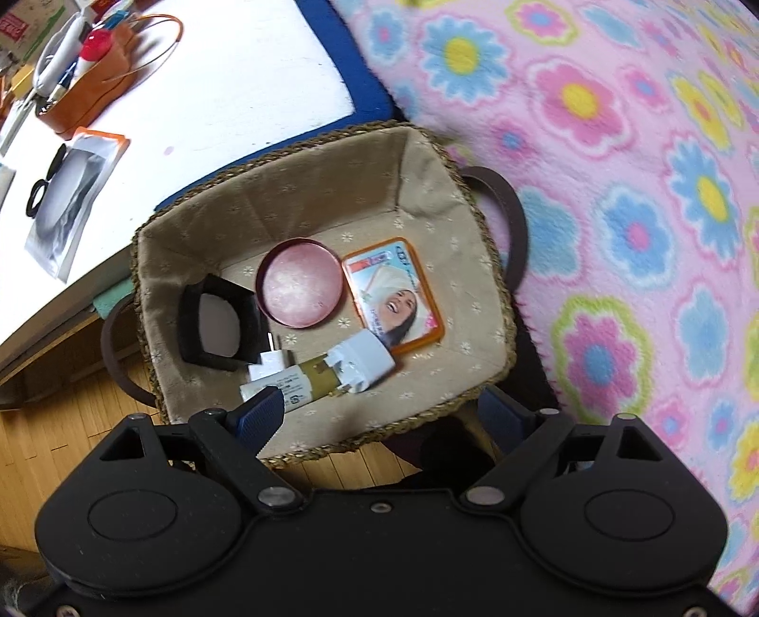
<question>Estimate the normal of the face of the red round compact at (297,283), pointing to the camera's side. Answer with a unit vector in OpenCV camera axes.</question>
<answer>(-0.04, -0.09, -1.00)</answer>
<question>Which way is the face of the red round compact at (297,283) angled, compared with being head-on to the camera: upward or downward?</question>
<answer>upward</answer>
